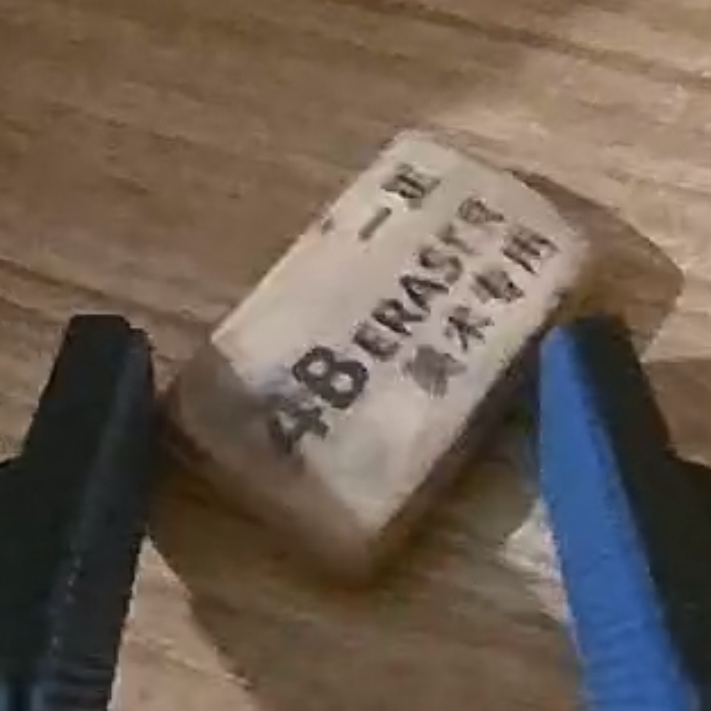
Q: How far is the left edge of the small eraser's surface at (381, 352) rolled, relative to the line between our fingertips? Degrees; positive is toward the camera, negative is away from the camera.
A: 0
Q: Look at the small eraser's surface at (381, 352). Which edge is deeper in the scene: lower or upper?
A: upper
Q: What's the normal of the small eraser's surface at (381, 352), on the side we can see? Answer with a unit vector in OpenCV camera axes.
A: x=0.01, y=-0.44, z=-0.90
